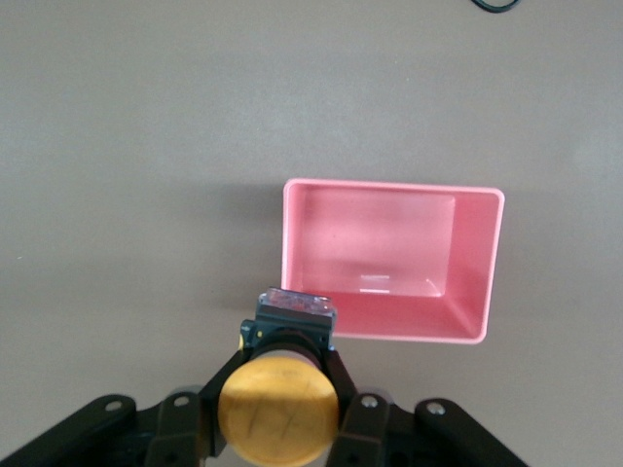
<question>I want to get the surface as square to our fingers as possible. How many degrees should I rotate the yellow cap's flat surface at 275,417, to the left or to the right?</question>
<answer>turn it right by 1 degree</answer>
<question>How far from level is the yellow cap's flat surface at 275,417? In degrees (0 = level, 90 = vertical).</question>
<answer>8 degrees</answer>
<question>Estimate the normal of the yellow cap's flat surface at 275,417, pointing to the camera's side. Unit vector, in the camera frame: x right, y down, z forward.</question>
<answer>x=-0.02, y=0.04, z=-1.00</answer>
